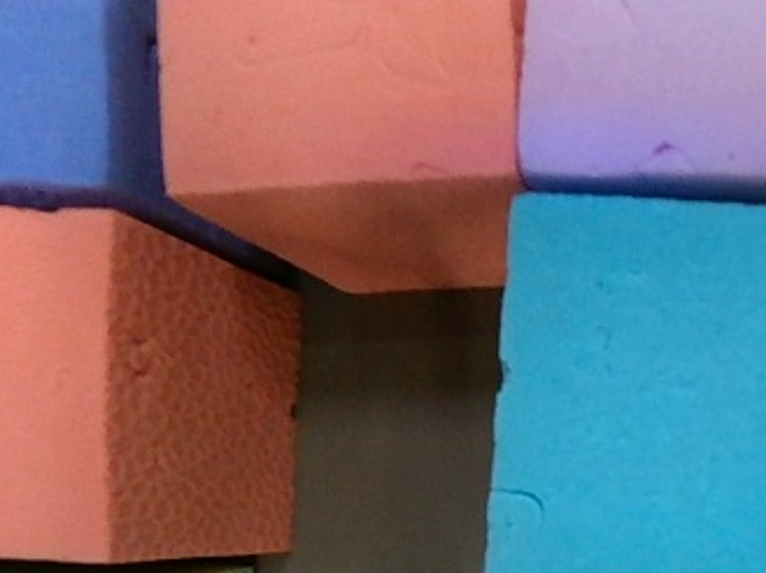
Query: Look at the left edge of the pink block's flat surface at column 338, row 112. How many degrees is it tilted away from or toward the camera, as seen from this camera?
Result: Away from the camera by 29 degrees
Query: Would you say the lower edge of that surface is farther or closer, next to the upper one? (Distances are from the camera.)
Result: Closer
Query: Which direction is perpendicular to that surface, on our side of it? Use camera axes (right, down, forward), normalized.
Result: (-0.43, -0.24, -0.87)
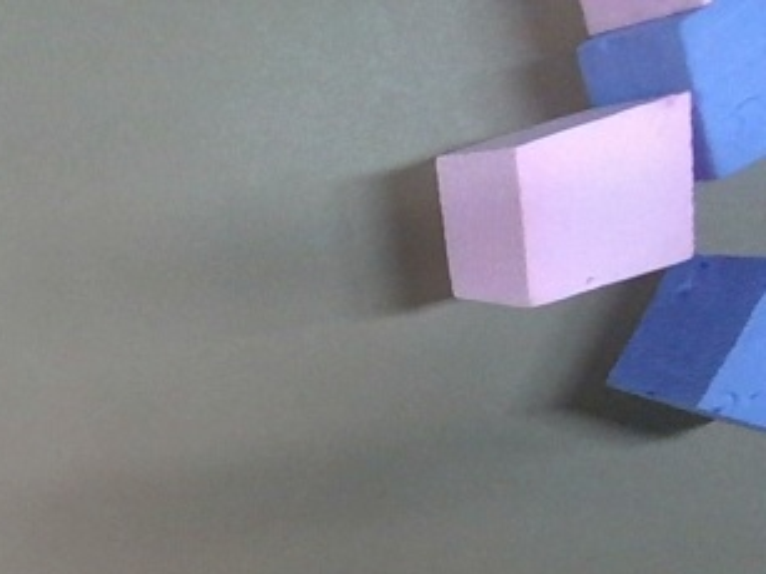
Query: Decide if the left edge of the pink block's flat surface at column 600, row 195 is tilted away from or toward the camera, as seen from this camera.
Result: Toward the camera
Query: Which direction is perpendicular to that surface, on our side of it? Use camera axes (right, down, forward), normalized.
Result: (0.40, 0.08, -0.91)
